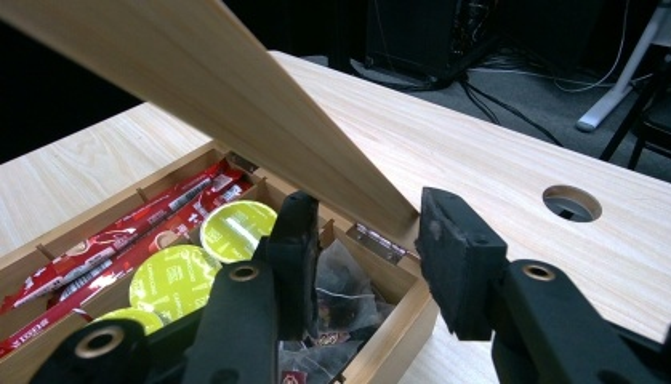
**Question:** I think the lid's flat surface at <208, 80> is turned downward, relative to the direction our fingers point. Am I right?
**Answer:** yes

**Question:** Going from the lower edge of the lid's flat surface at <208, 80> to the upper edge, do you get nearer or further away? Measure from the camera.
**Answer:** nearer

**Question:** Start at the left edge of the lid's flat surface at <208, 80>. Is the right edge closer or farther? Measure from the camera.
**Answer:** farther

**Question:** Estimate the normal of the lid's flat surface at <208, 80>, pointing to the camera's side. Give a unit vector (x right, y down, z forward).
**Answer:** x=0.61, y=0.40, z=-0.68

